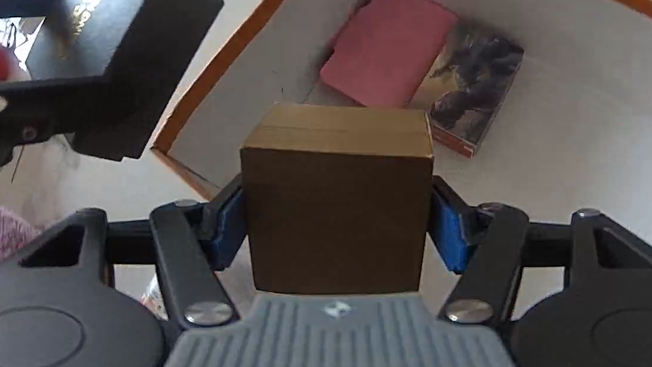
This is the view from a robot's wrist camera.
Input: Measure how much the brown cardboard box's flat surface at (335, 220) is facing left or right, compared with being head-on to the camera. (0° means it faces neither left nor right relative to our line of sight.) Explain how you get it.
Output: Normal (right, down, forward): x=-0.10, y=0.44, z=-0.89
Result: 5° left
